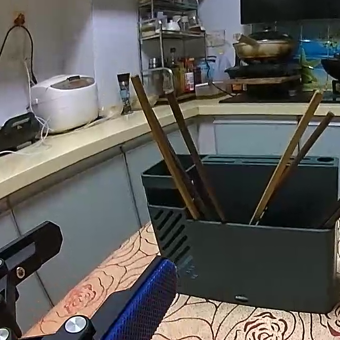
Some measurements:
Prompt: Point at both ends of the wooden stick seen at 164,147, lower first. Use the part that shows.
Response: 199,219 and 134,74

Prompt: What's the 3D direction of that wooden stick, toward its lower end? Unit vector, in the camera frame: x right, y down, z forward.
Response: (0.39, 0.77, 0.51)

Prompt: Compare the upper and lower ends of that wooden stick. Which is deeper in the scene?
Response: lower

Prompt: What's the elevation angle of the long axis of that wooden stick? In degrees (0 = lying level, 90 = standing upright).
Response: 70 degrees

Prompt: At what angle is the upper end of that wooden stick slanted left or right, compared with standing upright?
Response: left by 15 degrees

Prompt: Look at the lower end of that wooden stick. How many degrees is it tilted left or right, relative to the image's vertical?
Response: right by 24 degrees

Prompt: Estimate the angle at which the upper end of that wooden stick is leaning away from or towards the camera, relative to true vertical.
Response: towards by 15 degrees

